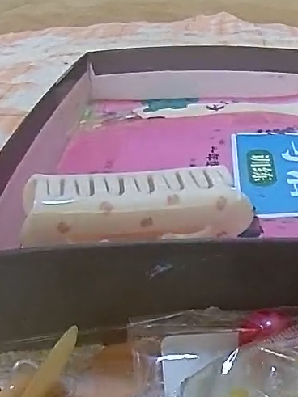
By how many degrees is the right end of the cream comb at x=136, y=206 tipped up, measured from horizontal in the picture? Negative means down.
2
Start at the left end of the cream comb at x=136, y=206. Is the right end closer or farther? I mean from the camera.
farther
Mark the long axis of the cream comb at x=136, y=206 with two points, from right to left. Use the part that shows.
x=254, y=206 and x=20, y=213
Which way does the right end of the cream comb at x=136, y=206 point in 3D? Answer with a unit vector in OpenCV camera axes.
[0.98, 0.01, 0.19]
